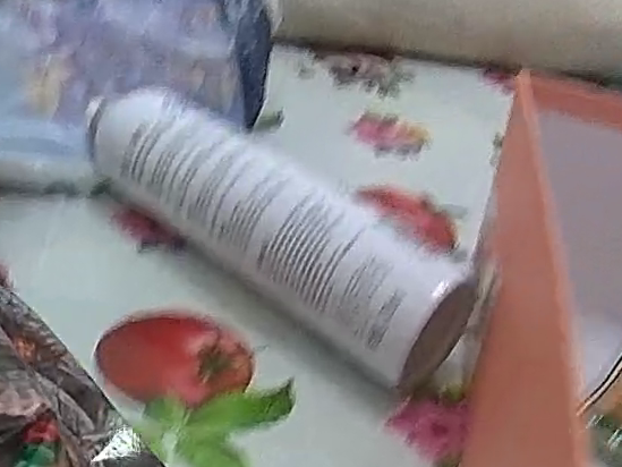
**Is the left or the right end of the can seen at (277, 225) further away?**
the left end

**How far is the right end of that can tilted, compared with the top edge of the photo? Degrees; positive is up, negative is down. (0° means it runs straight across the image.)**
-35

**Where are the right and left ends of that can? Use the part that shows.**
(449, 354) and (97, 104)

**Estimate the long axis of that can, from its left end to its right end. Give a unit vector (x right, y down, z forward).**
x=0.73, y=0.50, z=-0.47

